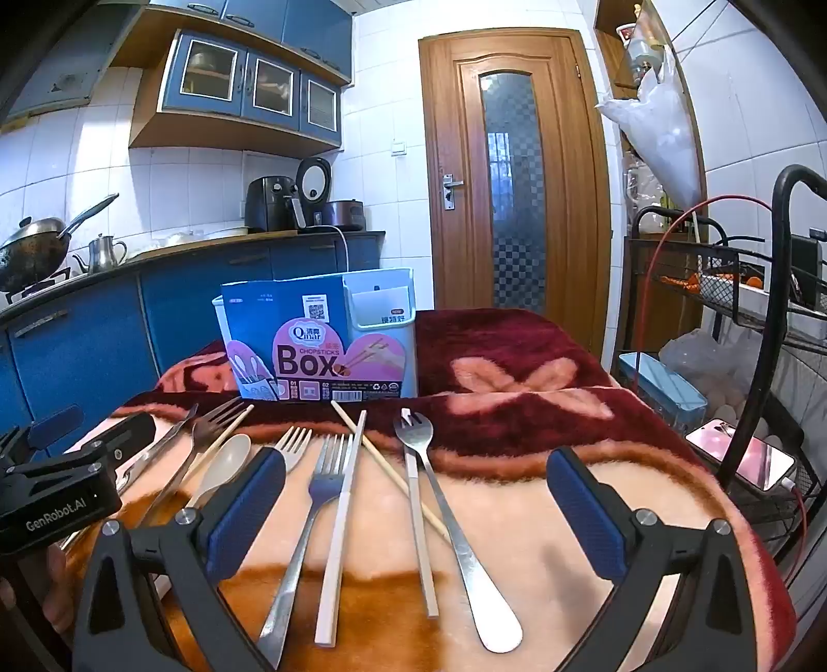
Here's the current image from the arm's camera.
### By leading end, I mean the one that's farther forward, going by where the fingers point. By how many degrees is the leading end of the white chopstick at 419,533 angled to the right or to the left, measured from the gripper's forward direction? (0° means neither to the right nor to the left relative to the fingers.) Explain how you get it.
Ends: upper 408,446; lower 432,618
Axis, lower to upper (right, down, forward): (-0.08, -0.20, 0.98)
Fingers: (0.00, -0.19, 0.98)
Result: 5 degrees left

